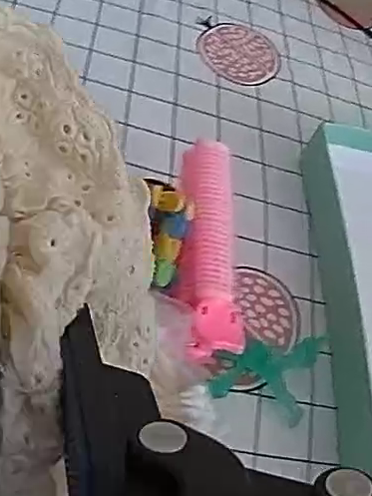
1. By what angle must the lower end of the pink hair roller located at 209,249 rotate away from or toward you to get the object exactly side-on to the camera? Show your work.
Ends: lower 211,359; upper 204,138
Axis, upper to lower (right, down, forward): (0.02, 0.90, -0.43)
Result: turn it 26° away from me
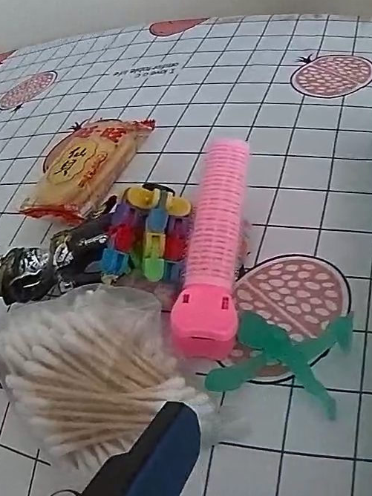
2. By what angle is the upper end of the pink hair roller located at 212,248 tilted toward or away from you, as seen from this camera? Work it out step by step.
Ends: upper 229,138; lower 201,358
Axis, lower to upper (right, down, forward): (0.14, -0.86, 0.49)
Result: 32° away from me
